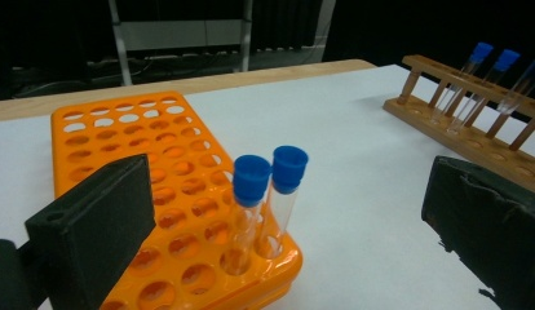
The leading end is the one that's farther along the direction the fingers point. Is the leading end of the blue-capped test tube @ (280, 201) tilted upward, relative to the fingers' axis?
No
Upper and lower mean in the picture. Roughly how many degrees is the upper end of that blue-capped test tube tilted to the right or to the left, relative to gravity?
To the right by 1°
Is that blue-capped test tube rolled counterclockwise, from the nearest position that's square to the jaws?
No
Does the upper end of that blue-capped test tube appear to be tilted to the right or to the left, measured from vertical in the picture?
To the right
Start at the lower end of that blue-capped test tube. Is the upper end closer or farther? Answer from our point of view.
Closer
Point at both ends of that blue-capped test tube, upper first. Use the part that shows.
(295, 146) and (265, 258)
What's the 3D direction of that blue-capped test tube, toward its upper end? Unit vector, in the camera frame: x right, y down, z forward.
[0.15, -0.78, -0.61]
